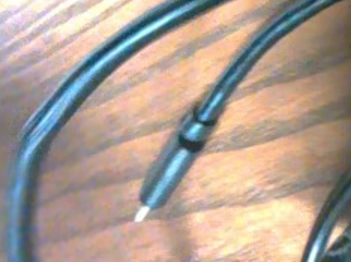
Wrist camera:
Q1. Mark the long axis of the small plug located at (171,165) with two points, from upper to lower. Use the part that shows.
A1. (203,116) and (136,220)

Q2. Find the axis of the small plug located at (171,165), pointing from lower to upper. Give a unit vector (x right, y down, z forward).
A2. (0.36, -0.66, -0.67)

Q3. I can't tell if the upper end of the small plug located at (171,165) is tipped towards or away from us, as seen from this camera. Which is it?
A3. Towards us

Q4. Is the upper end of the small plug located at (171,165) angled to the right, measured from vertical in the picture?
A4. Yes

